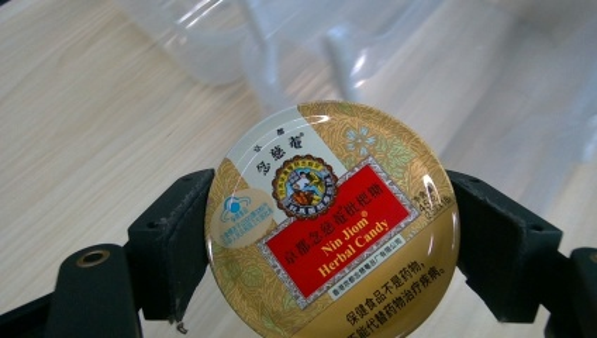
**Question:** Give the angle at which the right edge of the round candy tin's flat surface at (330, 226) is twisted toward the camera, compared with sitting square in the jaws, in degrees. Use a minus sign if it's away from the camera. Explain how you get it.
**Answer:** Normal (right, down, forward): (-0.03, -0.17, -0.99)
Line between the fingertips: (1.00, 0.01, 0.00)
Result: 2

